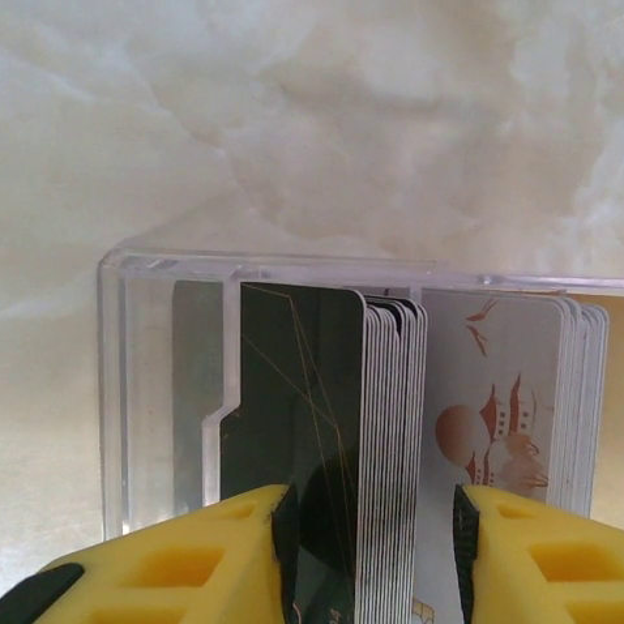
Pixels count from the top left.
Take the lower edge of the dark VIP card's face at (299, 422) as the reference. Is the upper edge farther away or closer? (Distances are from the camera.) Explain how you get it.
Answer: Normal (right, down, forward): x=-0.66, y=0.09, z=-0.75
Result: closer
